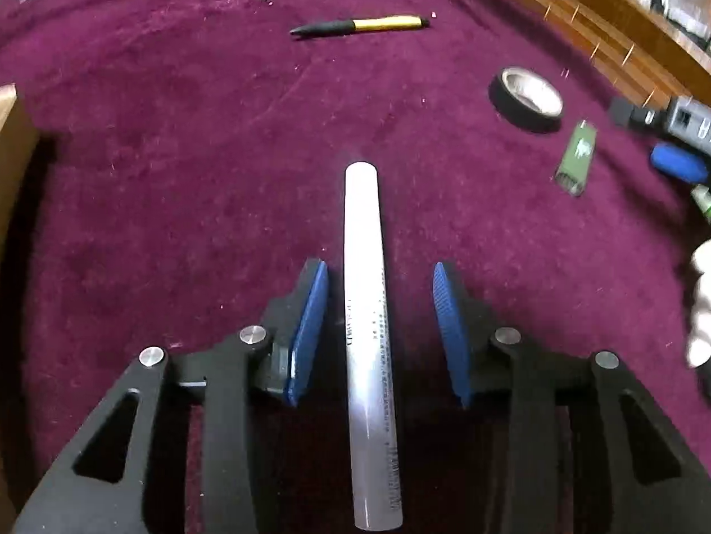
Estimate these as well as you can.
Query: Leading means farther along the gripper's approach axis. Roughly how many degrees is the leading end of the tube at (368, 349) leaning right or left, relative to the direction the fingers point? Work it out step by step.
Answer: Ends: upper (361, 161); lower (378, 531)
Axis, lower to upper (right, down, forward): (-0.01, -0.86, 0.52)
Fingers: (0.05, -0.49, 0.87)
Result: Left by 3 deg.
